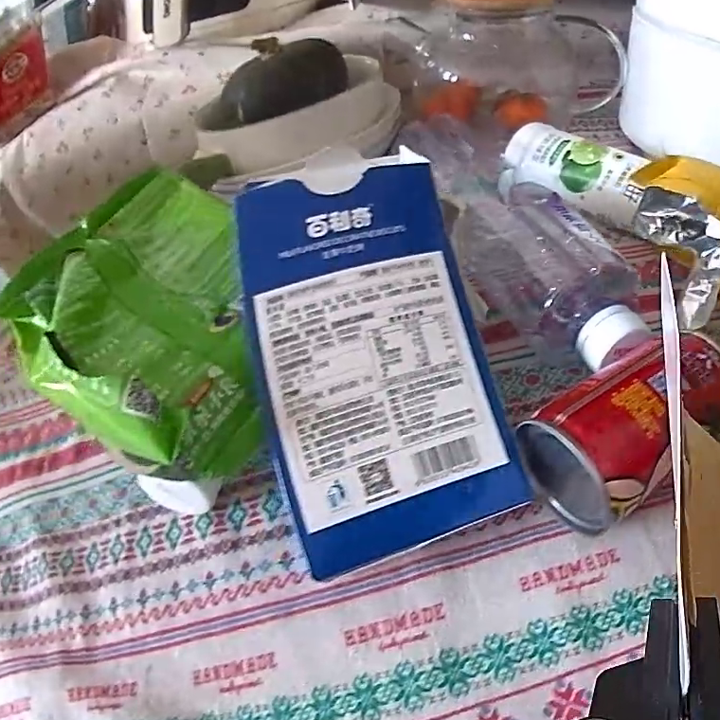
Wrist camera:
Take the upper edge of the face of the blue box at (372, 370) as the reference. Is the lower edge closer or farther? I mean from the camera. closer
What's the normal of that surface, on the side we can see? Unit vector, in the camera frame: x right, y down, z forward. [0.01, -0.34, -0.94]
